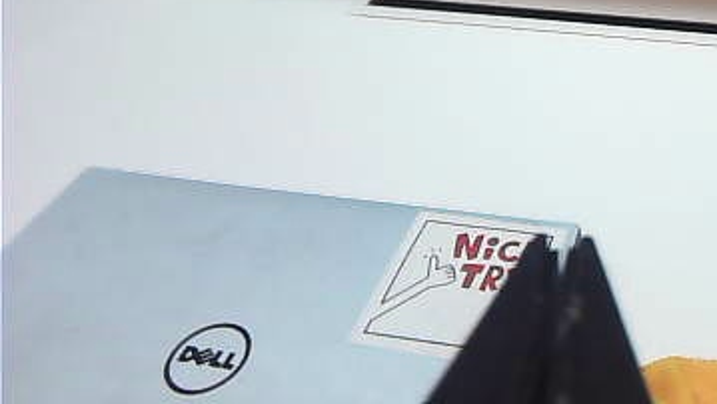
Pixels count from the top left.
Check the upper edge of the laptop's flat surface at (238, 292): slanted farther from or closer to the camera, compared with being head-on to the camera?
Farther
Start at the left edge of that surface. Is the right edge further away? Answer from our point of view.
No
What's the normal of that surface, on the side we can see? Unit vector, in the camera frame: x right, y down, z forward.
x=-0.21, y=-0.72, z=-0.66
